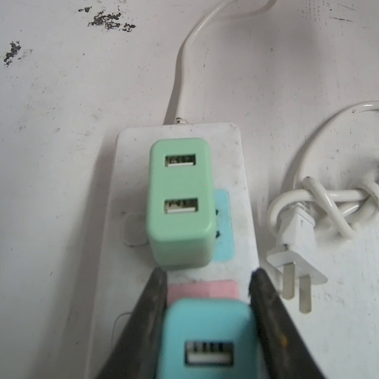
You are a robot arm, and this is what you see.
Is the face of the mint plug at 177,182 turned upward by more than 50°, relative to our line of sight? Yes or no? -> no
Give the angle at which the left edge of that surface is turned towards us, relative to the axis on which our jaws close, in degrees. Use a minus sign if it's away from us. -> -1
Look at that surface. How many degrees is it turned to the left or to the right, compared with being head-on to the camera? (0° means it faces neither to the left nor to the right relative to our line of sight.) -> 6° left
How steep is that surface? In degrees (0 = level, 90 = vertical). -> 2°
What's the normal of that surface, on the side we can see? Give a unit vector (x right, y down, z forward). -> [-0.07, -0.40, -0.91]
